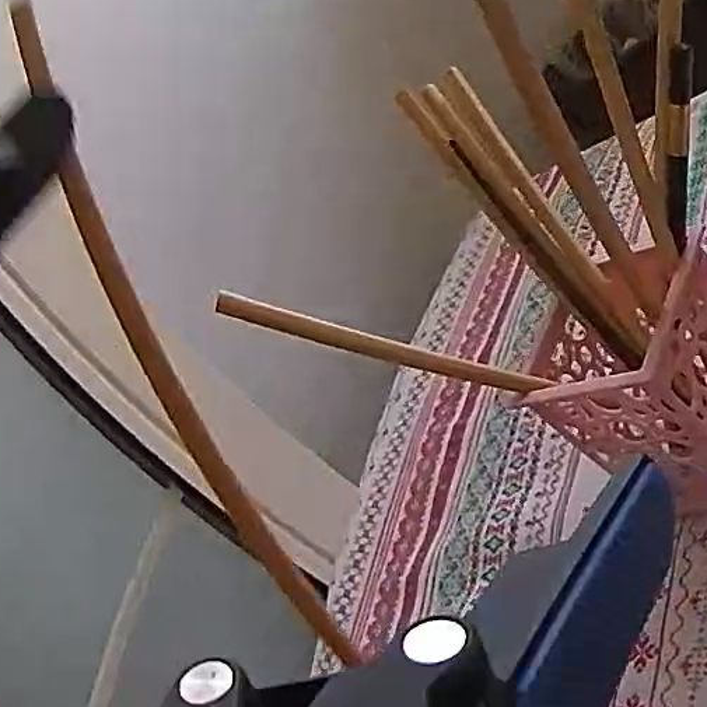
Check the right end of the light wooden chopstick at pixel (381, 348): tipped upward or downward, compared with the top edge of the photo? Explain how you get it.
Ends: right (553, 390); left (214, 300)
Result: Down
